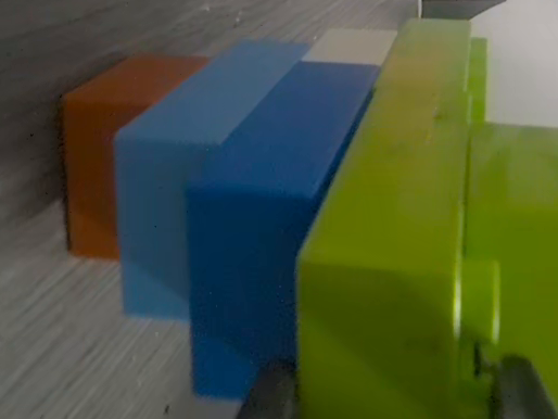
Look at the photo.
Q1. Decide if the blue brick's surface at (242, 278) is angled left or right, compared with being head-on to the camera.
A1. left

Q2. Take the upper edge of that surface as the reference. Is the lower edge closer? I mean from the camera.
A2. no

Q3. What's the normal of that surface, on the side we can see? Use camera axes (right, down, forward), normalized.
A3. x=-0.33, y=0.31, z=-0.89

